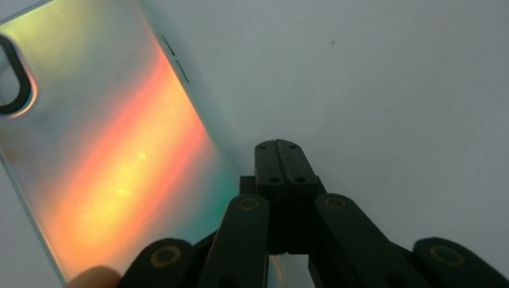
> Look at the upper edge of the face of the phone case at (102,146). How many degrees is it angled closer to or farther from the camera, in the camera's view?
5 degrees farther
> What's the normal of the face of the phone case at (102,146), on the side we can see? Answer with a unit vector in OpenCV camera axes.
x=0.05, y=-0.08, z=-1.00
